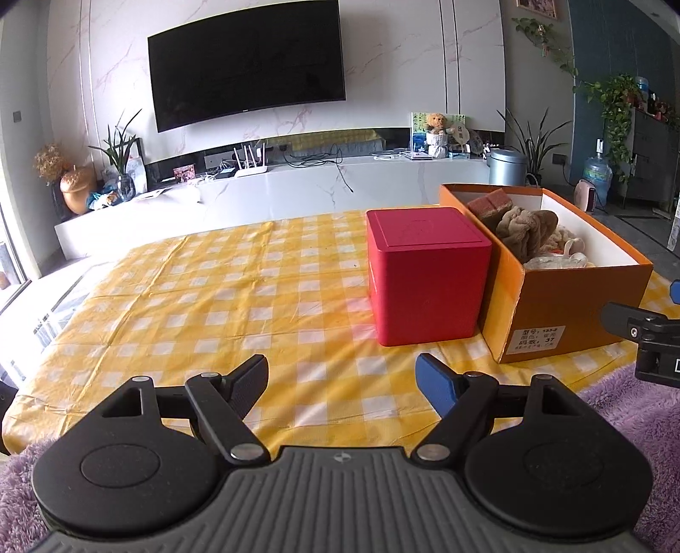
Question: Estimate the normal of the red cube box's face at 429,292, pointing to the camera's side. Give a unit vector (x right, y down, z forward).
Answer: [0.02, 0.49, -0.87]

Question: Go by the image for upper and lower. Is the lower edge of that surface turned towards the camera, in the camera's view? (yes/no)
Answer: no

